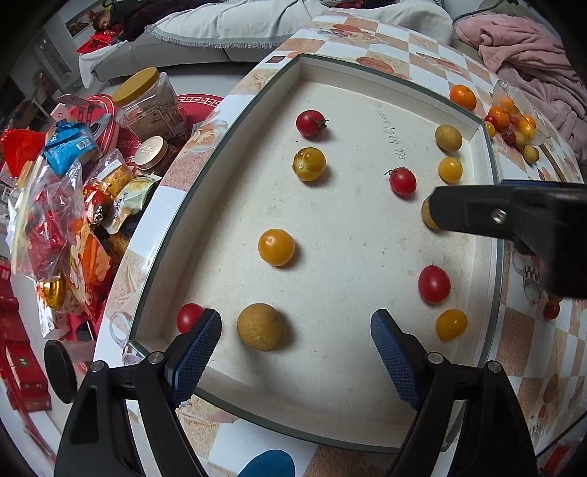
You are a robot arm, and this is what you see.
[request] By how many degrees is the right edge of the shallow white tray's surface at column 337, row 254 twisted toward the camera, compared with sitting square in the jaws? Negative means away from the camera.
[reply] 2
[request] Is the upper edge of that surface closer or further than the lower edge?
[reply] Further.
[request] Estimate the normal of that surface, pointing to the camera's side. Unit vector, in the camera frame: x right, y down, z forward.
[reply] (-0.04, -0.32, -0.95)
